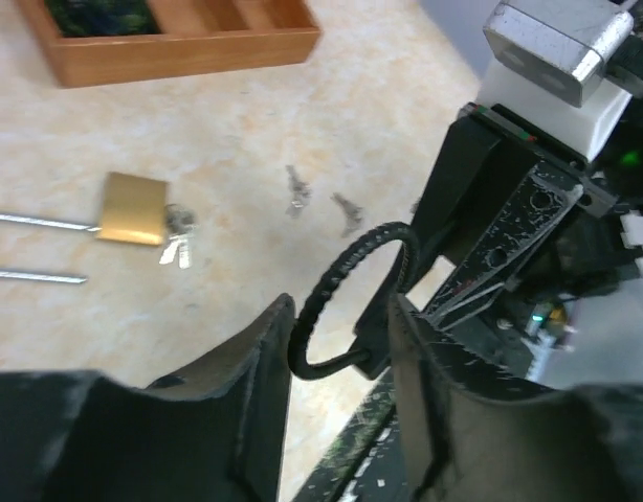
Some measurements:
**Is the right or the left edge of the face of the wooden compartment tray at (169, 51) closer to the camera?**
the left edge

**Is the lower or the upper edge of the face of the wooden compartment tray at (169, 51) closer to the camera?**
the upper edge

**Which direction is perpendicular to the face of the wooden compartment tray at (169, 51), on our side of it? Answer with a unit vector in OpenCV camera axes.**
(0.47, 0.88, -0.09)

